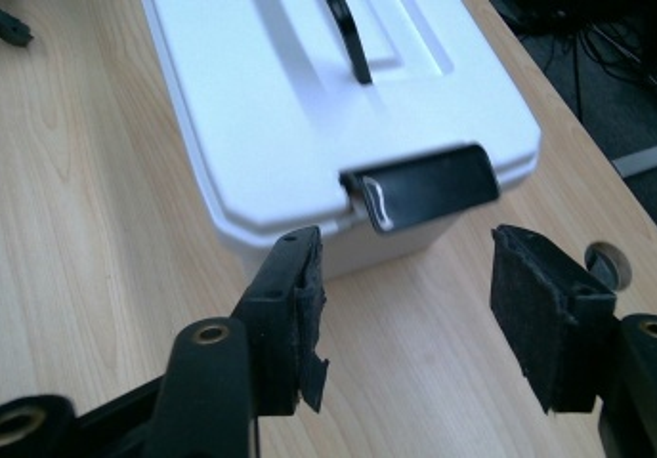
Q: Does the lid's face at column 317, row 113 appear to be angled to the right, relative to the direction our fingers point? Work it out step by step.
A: Normal (right, down, forward): [0.13, -0.42, -0.90]
Fingers: [0.09, -0.31, 0.95]
Result: yep
